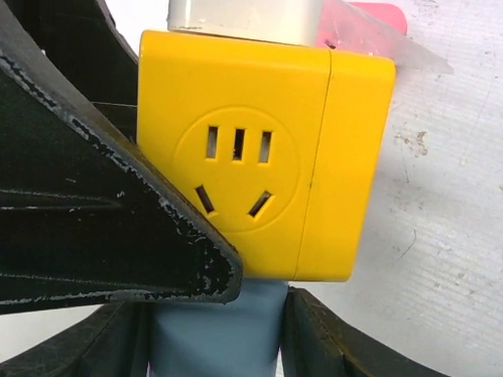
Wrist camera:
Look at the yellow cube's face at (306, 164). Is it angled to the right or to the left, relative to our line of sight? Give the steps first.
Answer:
Normal (right, down, forward): [0.14, 0.24, -0.96]
Result: to the right
